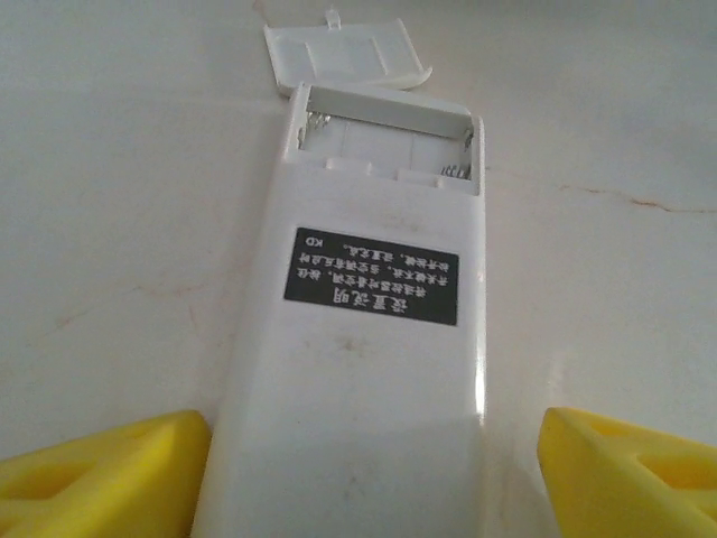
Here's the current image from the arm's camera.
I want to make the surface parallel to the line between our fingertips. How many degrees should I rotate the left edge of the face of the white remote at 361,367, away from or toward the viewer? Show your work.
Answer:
Normal (right, down, forward): (0.12, -0.35, -0.93)
Line between the fingertips: (1.00, -0.02, -0.02)
Result: turn it 8° away from the viewer
